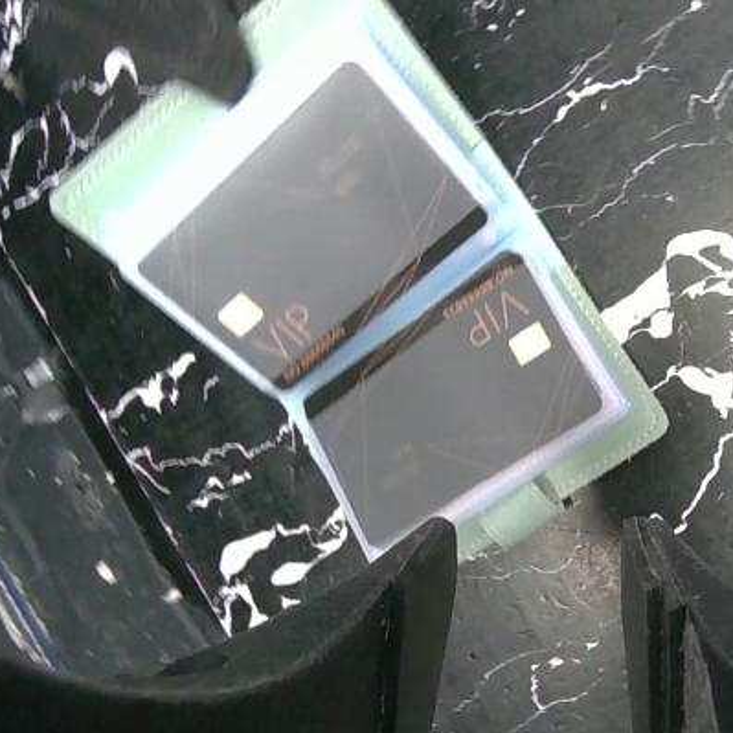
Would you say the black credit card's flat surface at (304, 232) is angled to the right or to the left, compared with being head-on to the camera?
left
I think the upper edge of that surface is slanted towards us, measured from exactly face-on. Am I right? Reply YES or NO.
YES
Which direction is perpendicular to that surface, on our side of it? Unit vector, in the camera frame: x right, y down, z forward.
[-0.08, 0.41, -0.91]
